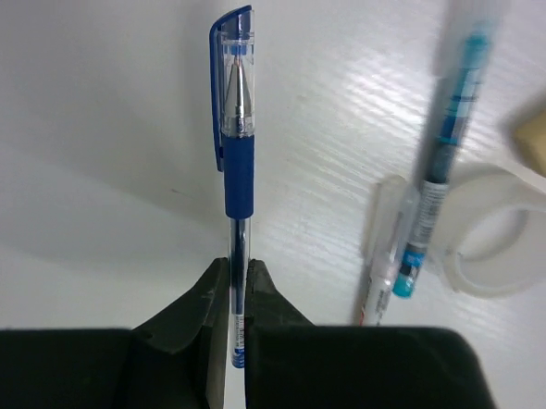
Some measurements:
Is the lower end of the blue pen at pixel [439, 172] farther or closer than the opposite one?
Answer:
farther
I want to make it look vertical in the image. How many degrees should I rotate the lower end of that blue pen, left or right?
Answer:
turn it right by 17 degrees
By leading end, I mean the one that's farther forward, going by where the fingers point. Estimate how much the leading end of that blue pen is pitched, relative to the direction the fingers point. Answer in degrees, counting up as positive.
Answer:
68
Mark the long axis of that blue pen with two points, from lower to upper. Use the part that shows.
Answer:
[401, 296] and [484, 25]
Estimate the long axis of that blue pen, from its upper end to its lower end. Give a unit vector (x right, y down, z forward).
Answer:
(-0.07, 0.91, 0.42)
